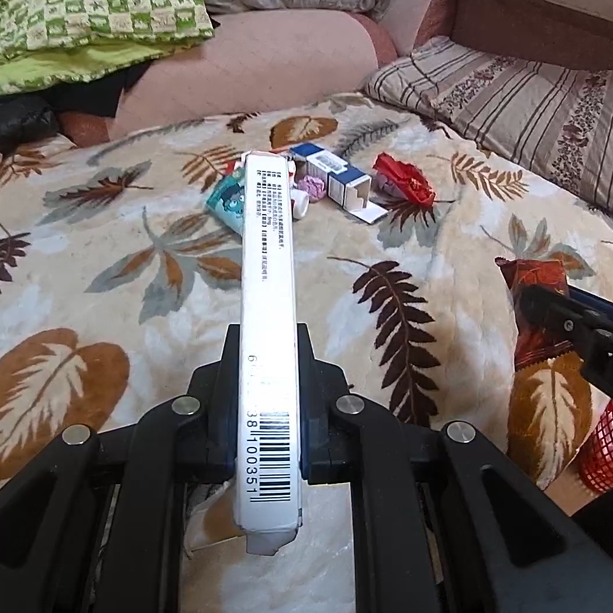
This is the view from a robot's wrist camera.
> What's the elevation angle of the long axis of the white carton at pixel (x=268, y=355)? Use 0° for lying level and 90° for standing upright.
21 degrees.
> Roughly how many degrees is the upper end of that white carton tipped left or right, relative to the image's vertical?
Left by 1 degree.
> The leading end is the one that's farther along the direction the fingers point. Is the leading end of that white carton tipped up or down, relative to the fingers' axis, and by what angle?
Up by 44 degrees.
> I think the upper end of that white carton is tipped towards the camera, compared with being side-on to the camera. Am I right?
No.
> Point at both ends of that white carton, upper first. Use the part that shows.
(x=266, y=152) and (x=271, y=554)
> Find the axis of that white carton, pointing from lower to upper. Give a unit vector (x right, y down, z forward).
(-0.06, -0.93, 0.35)
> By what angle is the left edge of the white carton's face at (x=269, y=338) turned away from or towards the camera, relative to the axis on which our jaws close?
Towards by 7 degrees.
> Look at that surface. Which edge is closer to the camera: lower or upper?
Lower.
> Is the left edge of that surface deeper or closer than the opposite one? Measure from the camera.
Closer.
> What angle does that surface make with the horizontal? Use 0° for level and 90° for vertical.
22 degrees.
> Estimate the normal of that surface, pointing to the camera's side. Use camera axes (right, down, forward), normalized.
(0.23, -0.36, -0.91)
